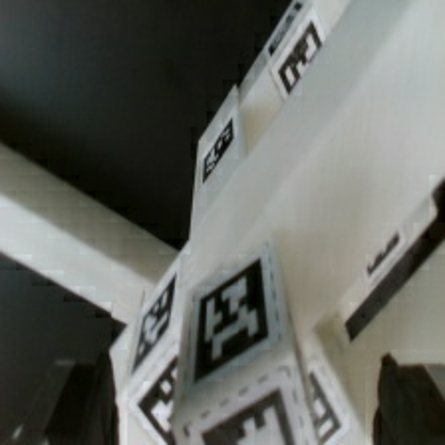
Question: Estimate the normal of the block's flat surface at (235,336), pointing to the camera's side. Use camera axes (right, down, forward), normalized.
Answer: [-0.42, -0.80, -0.42]

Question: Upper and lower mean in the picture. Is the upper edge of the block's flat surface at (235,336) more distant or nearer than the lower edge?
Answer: more distant

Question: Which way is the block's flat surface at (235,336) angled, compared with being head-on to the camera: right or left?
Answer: left

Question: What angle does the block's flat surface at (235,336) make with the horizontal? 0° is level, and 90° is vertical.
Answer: 89°

